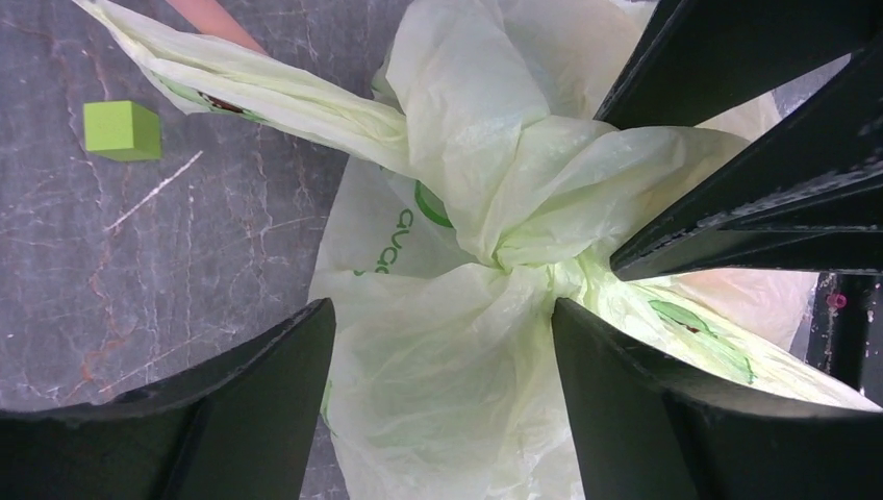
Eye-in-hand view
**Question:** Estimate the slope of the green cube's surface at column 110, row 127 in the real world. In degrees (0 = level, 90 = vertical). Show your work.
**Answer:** Normal (right, down, forward): [0.04, -0.02, -1.00]
Up: [0.03, -0.04, -1.00]
Result: 2 degrees.

